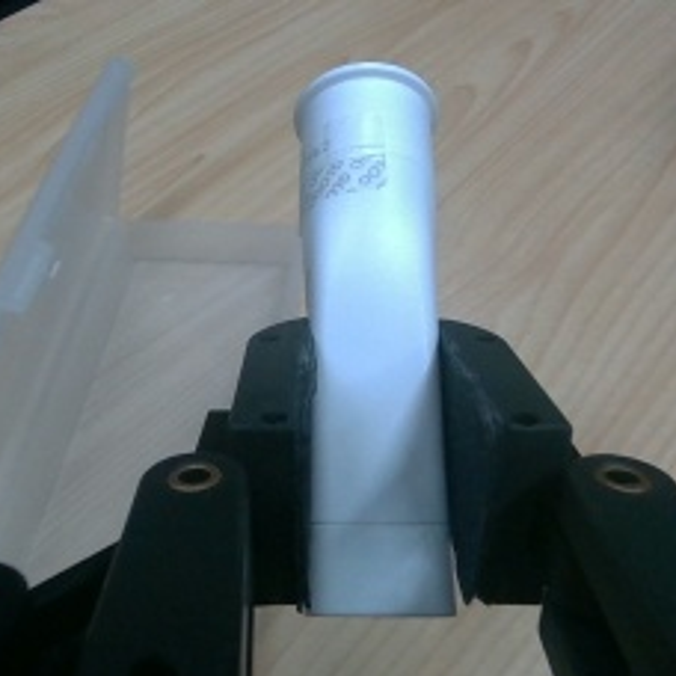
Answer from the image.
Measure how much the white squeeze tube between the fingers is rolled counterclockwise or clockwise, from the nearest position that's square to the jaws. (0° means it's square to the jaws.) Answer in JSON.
{"direction": "clockwise", "degrees": 1}

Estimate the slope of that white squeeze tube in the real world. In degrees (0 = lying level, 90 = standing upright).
18°

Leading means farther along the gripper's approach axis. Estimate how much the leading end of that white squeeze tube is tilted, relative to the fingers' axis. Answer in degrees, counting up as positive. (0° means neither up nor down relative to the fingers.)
56

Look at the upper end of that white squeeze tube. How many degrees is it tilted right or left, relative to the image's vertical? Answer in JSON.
{"direction": "none", "degrees": 0}

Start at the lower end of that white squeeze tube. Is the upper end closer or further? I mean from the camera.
Further

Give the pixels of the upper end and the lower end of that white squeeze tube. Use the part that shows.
<373, 63> and <378, 617>

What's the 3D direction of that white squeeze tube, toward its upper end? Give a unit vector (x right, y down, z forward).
(0.01, -0.96, 0.29)

